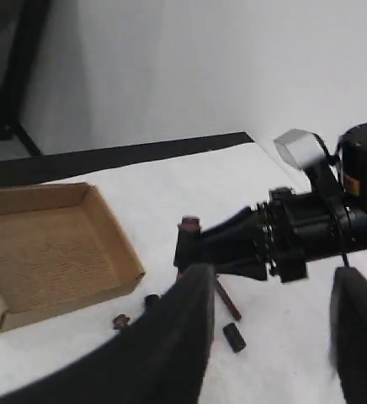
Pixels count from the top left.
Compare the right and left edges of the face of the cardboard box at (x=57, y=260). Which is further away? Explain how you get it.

Normal (right, down, forward): x=0.39, y=-0.66, z=-0.64
Result: Right.

